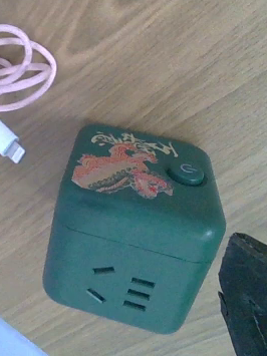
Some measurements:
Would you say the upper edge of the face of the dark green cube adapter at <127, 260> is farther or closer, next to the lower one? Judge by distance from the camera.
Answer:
Closer.
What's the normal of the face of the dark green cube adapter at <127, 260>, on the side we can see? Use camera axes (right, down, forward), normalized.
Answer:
(-0.06, 0.51, -0.86)
